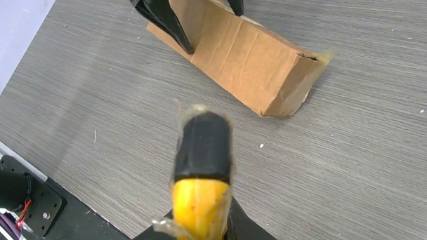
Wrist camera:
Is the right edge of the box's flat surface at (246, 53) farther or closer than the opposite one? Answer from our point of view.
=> closer
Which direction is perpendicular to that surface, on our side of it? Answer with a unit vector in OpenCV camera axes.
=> [-0.63, -0.04, -0.77]
